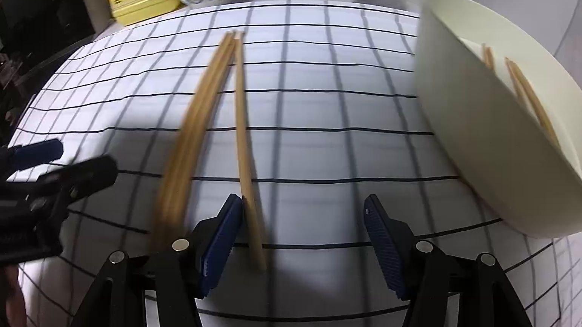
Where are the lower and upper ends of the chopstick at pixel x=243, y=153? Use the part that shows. x=259, y=270 and x=239, y=34
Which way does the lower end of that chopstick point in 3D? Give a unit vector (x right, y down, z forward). (0.19, 0.84, -0.51)
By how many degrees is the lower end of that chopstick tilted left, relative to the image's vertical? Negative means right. -5
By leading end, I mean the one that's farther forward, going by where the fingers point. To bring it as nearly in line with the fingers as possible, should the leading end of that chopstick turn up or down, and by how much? turn it down by 40°
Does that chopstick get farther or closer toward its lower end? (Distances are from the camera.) closer
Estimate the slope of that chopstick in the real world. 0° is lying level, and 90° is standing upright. 0°
